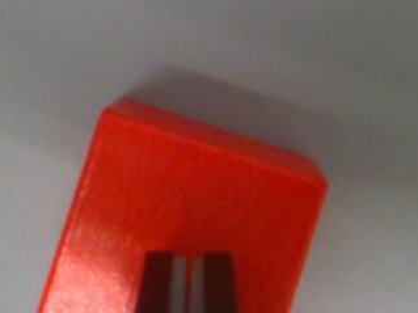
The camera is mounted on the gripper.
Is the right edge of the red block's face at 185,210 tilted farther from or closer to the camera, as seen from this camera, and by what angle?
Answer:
closer by 2 degrees
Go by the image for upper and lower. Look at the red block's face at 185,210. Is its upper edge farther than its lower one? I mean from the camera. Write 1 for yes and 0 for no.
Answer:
0
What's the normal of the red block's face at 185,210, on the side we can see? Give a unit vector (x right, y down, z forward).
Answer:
[-0.01, 0.18, -0.98]
